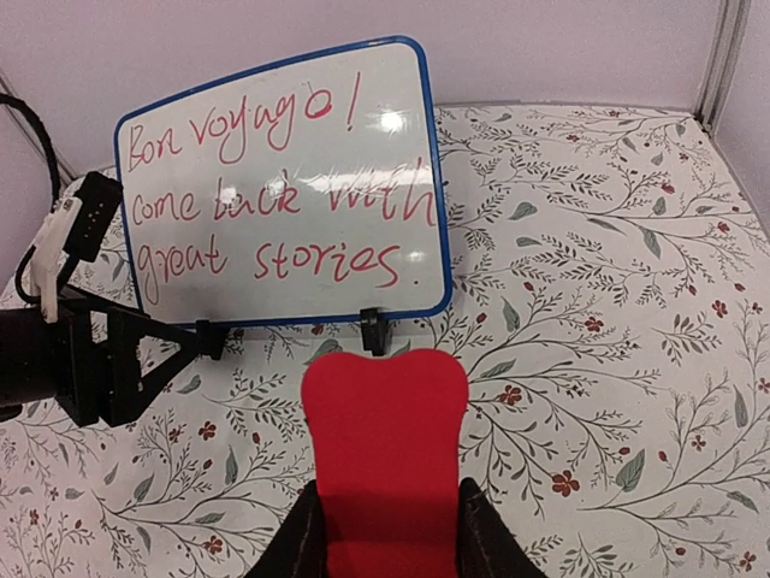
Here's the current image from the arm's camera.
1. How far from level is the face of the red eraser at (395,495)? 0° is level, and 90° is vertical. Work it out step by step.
Normal (right, down, forward): (-0.04, -0.14, -0.99)
Up: (-0.19, -0.56, -0.81)
Result: 28 degrees
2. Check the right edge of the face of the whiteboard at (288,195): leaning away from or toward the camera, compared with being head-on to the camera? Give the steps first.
Normal (right, down, forward): (-0.18, 0.23, -0.96)
Result: Toward the camera
